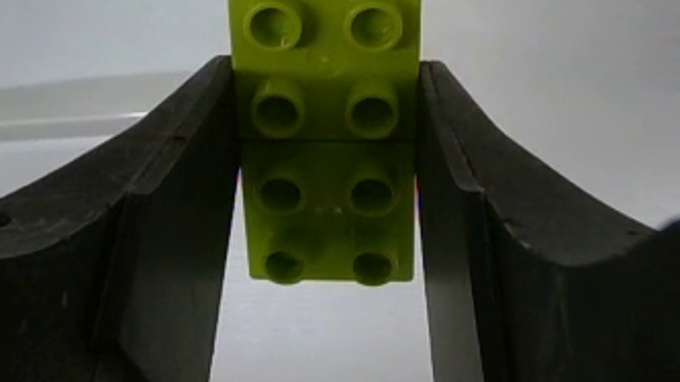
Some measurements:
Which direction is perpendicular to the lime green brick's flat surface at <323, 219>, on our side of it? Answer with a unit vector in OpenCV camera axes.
[-0.04, 0.55, -0.84]

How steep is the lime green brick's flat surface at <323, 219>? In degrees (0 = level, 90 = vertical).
18°

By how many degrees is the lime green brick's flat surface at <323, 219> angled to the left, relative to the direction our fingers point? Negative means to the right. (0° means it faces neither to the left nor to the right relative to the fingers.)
0

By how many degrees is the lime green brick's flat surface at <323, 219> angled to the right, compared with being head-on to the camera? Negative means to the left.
-4

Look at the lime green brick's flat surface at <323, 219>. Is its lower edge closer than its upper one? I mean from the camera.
no

